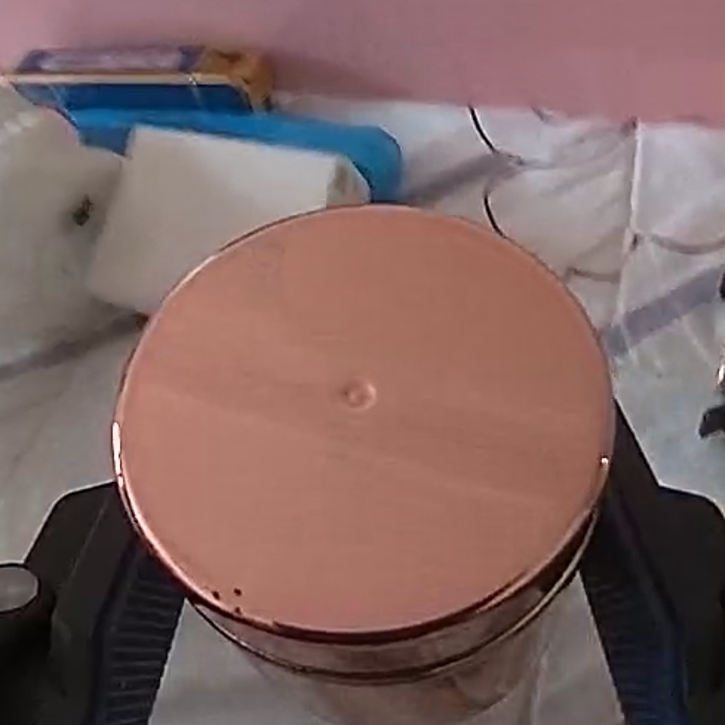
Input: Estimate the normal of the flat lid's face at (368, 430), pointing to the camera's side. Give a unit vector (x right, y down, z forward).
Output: x=-0.08, y=-0.48, z=-0.87
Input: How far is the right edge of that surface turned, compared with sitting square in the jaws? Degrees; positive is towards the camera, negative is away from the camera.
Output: 4
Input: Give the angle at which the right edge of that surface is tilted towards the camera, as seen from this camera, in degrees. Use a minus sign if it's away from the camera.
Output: 5
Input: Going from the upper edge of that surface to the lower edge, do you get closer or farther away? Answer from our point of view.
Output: Closer
